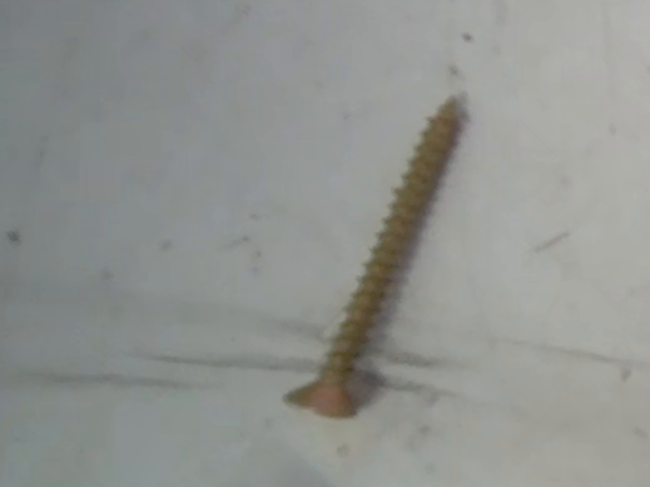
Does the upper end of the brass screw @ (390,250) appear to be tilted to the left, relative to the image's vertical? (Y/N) N
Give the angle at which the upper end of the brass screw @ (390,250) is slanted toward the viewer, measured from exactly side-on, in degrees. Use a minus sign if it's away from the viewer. 2
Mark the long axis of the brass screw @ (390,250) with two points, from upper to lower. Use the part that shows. (458,97) and (318,414)
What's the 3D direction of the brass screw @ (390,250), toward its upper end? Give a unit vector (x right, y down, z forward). x=0.37, y=-0.93, z=-0.04
